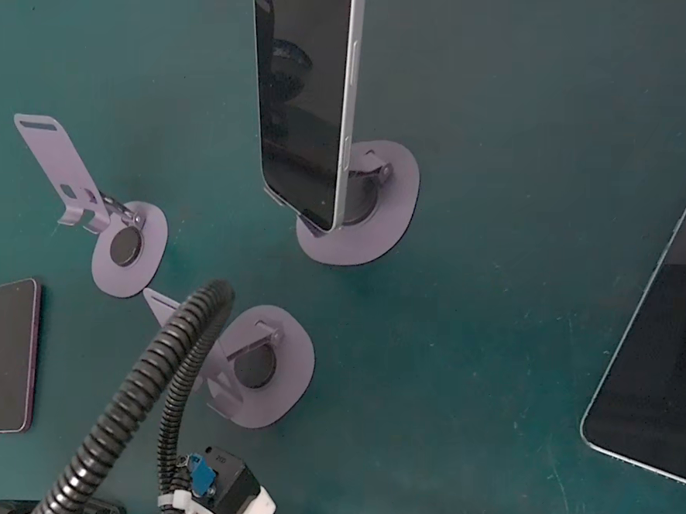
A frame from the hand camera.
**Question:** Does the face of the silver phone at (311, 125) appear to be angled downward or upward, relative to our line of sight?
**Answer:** Down.

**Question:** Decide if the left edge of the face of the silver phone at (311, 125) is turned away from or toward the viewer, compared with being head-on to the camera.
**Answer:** Away.

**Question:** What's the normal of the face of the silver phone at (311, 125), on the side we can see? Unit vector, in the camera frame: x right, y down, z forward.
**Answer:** [-0.71, 0.44, -0.54]

